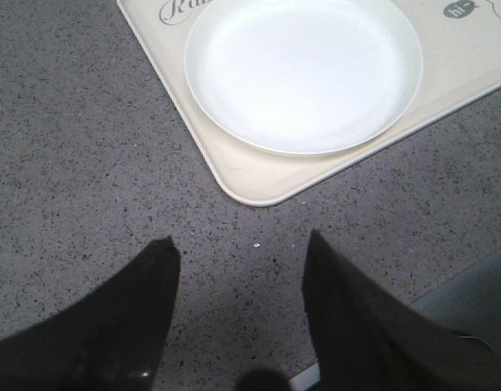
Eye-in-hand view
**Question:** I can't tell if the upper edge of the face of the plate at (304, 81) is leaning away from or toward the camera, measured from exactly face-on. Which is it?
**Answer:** away from the camera

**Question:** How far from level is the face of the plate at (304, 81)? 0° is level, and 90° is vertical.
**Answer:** 0°

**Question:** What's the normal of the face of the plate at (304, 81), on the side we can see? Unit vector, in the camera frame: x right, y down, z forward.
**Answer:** x=-0.04, y=-0.40, z=-0.91

